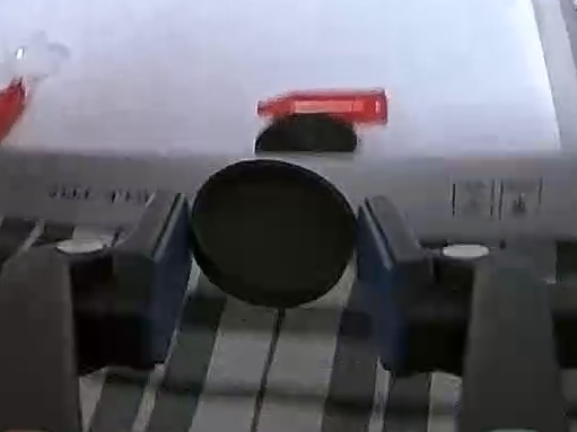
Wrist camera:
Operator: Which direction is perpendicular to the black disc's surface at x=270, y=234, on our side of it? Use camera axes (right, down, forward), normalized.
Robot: [-0.05, -0.49, -0.87]
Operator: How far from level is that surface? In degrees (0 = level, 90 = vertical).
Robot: 15 deg
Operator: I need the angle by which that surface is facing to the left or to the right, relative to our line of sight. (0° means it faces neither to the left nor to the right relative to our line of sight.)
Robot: left by 4 deg
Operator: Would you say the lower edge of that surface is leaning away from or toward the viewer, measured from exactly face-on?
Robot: toward
